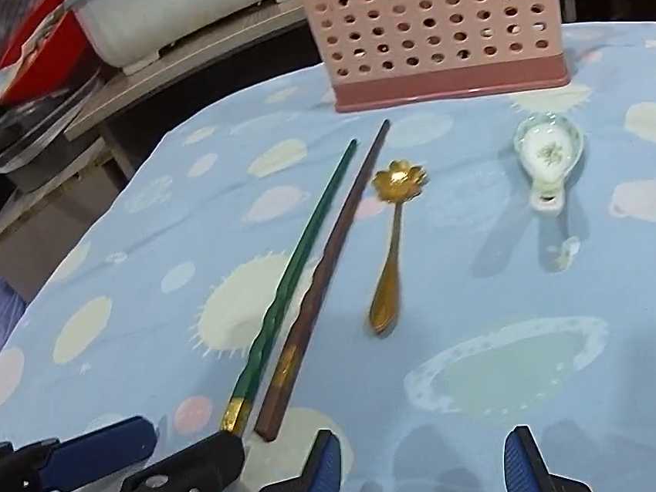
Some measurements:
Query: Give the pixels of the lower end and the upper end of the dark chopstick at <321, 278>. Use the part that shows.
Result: <263, 440> and <388, 120>
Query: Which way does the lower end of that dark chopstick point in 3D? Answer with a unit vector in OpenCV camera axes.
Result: [-0.27, 0.65, -0.71]
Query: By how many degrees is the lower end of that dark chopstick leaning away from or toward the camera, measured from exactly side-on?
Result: 48 degrees toward the camera
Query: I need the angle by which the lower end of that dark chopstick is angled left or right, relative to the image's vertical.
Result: 21 degrees left
